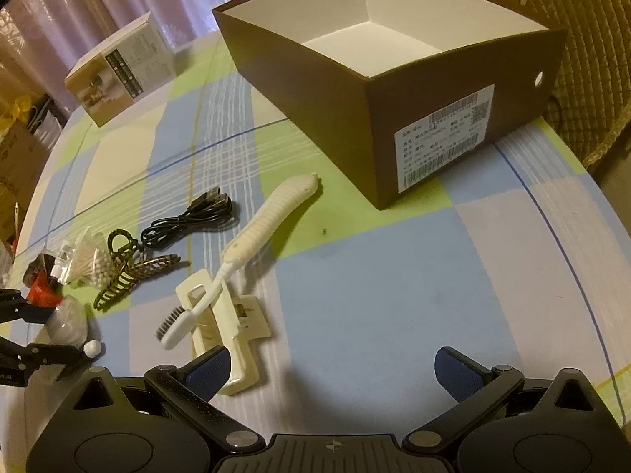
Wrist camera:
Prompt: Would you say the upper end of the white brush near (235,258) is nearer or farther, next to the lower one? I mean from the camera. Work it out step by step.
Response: Ends: upper (310,170); lower (167,349)
Axis, lower to upper (right, down, forward): [0.51, -0.70, 0.49]
Result: Farther

